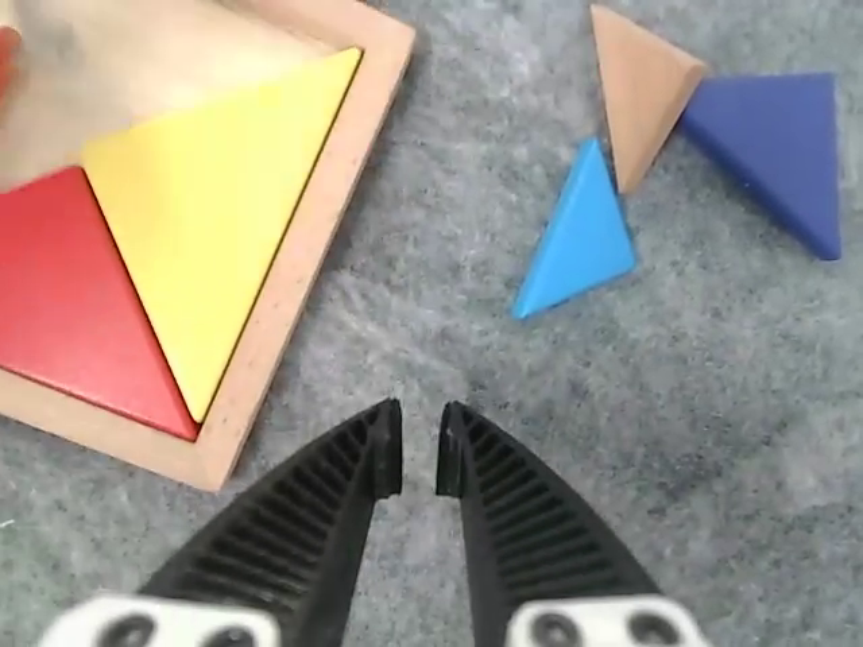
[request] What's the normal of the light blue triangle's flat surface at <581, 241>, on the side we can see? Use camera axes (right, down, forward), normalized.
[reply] (0.13, 0.09, -0.99)
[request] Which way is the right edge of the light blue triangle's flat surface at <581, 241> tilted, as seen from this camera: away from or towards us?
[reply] away
